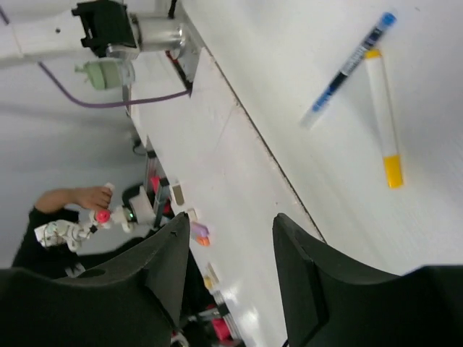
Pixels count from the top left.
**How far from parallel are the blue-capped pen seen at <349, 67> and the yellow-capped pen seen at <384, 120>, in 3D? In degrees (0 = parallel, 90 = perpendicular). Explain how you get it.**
Ends: upper <391, 13>; lower <313, 112>
Axis, lower to upper (right, down, forward): [0.29, -0.49, -0.82]
Other ends: upper <372, 50>; lower <396, 187>
Other axis, lower to upper: [-0.24, -0.96, -0.11]
Result: 60 degrees

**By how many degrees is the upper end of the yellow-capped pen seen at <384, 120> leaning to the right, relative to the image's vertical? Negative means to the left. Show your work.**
Ends: upper <372, 50>; lower <396, 187>
Result: -10

